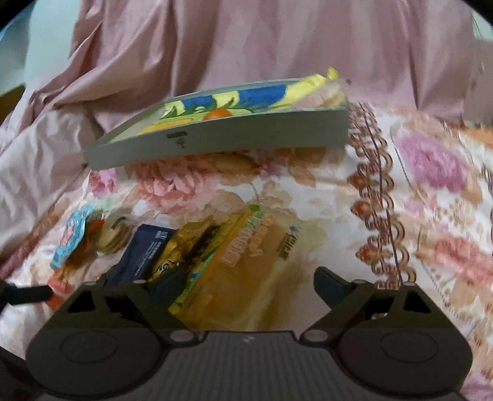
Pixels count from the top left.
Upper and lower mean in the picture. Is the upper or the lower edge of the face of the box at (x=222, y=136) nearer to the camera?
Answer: Upper.
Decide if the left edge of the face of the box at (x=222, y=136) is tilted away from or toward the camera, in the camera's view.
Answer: Away.
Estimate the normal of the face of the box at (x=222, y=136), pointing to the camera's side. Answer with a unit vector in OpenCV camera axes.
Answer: [-0.21, 0.67, -0.71]
